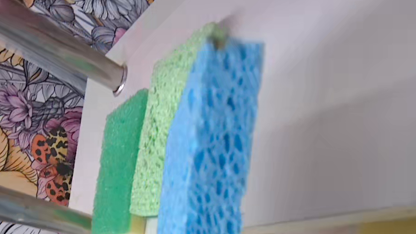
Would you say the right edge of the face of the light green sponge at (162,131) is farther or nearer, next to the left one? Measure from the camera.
Nearer
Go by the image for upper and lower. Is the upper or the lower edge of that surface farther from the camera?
The upper edge
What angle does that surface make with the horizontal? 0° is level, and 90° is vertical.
1°
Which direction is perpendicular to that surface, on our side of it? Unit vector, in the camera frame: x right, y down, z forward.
[-0.71, -0.40, -0.58]
